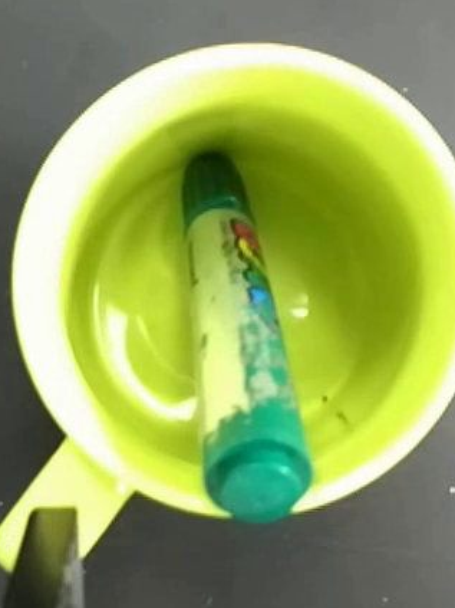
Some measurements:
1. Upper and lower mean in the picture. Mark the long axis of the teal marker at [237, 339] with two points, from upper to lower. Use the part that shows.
[206, 151] and [267, 522]
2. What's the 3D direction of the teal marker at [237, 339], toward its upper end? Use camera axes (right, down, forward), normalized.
(-0.09, -0.55, 0.83)
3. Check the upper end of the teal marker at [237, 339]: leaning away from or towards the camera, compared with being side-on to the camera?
away
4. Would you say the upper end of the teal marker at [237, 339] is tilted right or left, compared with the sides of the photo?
left
